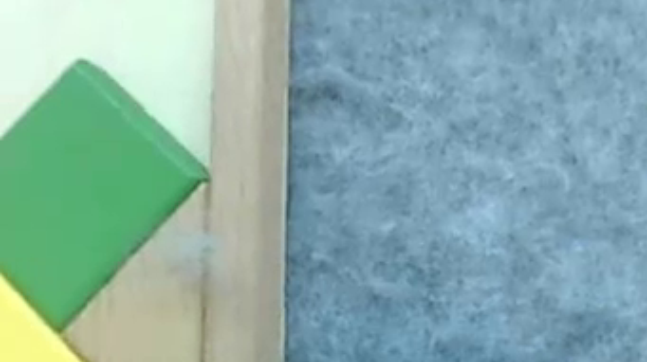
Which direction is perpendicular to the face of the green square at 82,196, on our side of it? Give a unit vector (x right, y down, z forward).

(-0.40, -0.28, -0.87)

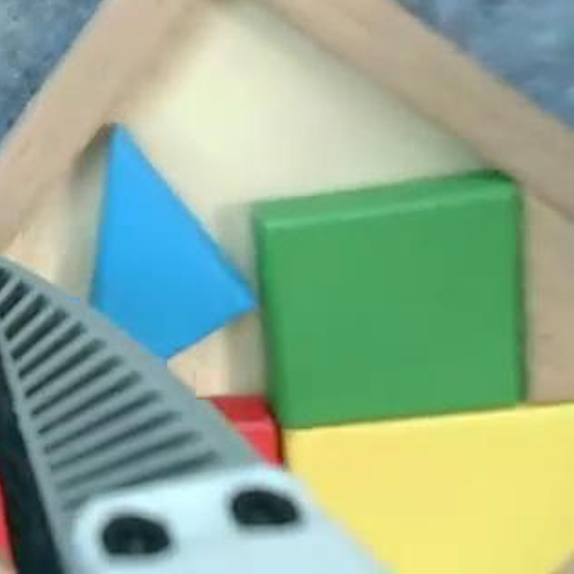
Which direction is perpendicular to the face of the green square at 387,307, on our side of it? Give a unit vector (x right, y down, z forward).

(0.19, 0.41, -0.89)

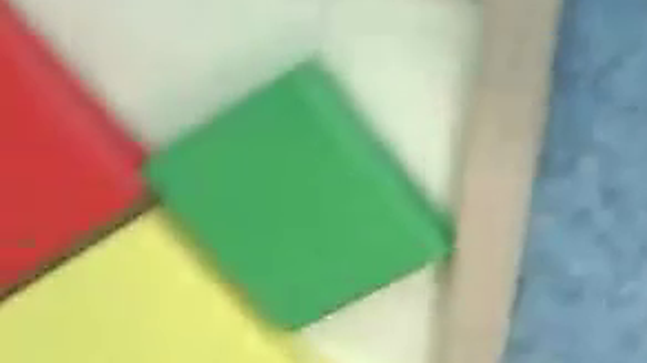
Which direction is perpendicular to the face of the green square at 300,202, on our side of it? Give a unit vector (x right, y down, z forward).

(-0.36, 0.36, -0.86)

